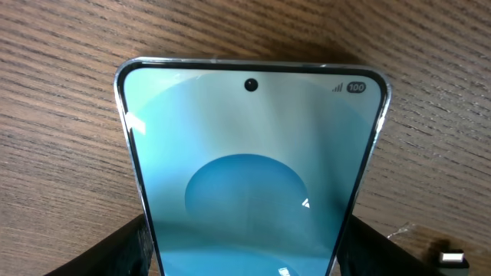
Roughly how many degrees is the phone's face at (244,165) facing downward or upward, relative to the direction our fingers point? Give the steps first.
Normal (right, down, forward): (-0.01, 0.47, -0.88)
Fingers: (0.01, -0.44, 0.90)
Result: 2 deg down
